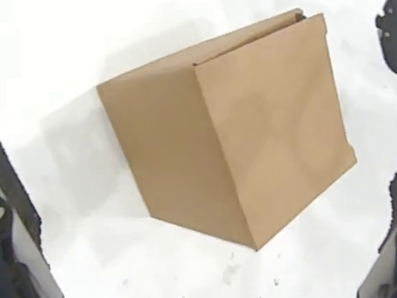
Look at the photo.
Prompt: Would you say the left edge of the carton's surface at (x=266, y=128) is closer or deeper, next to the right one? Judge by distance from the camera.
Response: closer

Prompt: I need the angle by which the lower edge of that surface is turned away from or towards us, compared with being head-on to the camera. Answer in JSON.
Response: {"direction": "away", "degrees": 5}

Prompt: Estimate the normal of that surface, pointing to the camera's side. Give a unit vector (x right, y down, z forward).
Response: [0.65, 0.10, -0.75]

